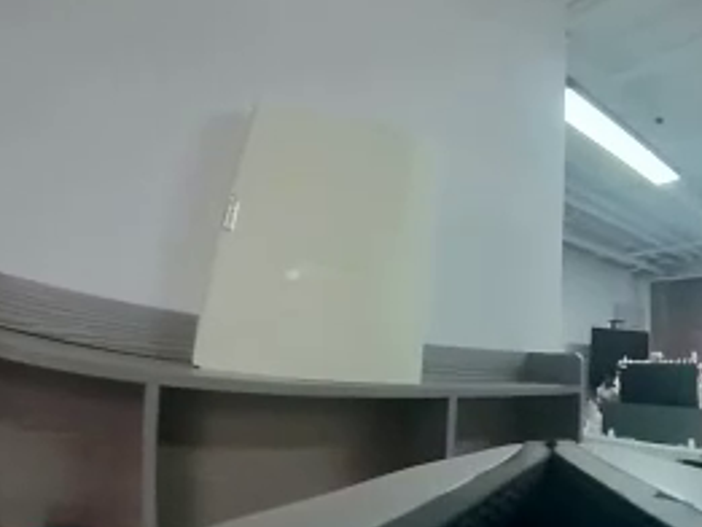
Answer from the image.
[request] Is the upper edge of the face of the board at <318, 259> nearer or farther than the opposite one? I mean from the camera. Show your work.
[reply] Normal (right, down, forward): [0.22, -0.15, -0.96]
Result: Farther
